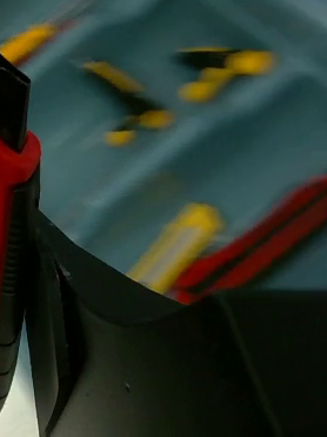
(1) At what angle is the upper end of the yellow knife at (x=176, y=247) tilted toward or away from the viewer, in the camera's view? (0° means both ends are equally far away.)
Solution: away by 7°
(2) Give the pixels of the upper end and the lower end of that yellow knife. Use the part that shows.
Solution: (x=212, y=206) and (x=141, y=287)
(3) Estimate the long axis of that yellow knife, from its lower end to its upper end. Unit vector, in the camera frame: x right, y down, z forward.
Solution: (0.63, -0.76, 0.15)
